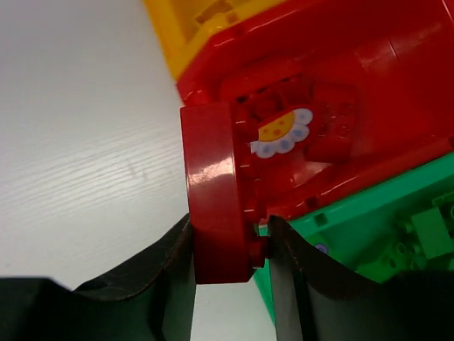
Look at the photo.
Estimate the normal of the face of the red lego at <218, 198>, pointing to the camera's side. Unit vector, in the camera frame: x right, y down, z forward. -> x=-0.20, y=-0.08, z=-0.98
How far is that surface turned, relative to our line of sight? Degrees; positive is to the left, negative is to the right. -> 13
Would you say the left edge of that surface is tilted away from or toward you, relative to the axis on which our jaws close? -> away
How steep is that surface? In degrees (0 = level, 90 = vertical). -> 4°
